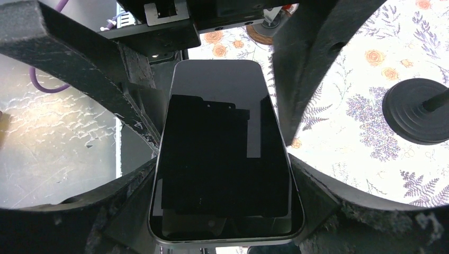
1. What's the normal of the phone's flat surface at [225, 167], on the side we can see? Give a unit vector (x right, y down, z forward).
x=0.02, y=-0.66, z=-0.75
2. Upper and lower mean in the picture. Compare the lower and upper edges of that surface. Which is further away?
Upper
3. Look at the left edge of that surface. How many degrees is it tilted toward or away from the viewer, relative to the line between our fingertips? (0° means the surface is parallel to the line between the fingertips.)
2 degrees toward
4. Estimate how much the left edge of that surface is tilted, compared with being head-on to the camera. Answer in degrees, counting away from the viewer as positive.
-1
